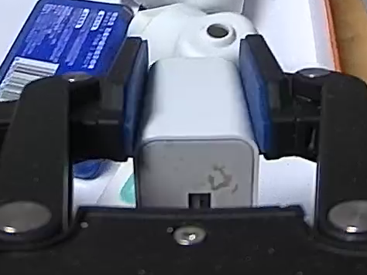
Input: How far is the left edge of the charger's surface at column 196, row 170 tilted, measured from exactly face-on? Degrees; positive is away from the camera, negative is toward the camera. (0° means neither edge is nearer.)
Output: -1
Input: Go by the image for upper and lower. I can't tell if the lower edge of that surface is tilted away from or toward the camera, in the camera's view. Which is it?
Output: Away
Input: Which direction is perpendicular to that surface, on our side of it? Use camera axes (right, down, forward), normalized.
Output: [0.00, 0.44, -0.90]
